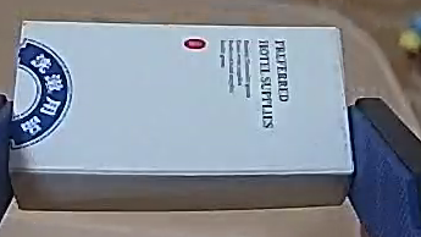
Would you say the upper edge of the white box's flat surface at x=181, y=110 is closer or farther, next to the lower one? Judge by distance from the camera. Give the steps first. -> Normal (right, down, forward): [0.05, -0.51, -0.86]
Result: Farther.
